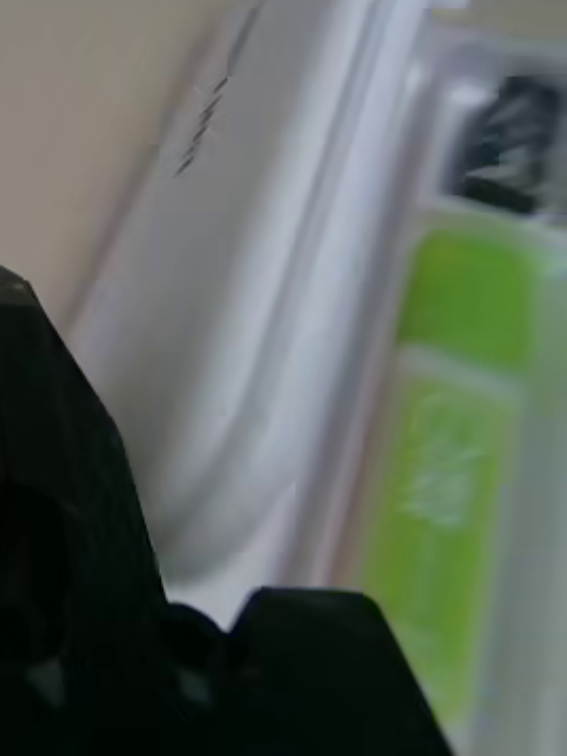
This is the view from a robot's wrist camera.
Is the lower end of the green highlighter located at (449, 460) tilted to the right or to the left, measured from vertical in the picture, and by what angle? To the left by 8 deg
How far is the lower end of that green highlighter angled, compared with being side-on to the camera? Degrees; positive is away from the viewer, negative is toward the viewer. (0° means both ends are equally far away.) -31
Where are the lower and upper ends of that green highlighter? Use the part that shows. (414, 721) and (482, 215)
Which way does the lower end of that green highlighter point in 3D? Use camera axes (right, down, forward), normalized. [-0.22, 0.83, -0.52]
